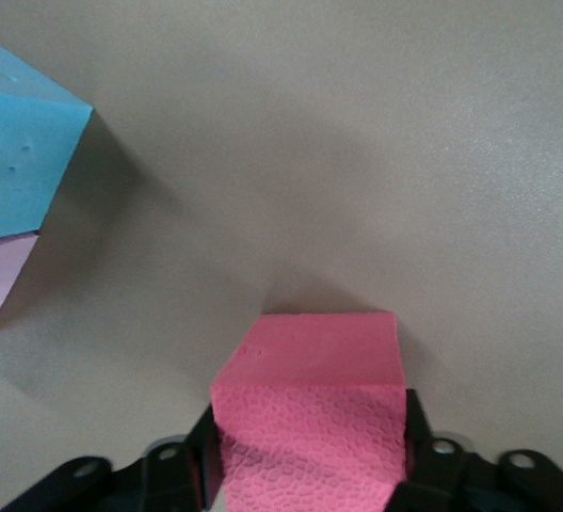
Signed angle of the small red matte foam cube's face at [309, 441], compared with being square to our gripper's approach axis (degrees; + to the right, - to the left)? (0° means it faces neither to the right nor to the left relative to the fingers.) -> -2
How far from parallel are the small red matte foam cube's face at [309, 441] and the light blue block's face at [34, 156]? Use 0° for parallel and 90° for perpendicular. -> 89°
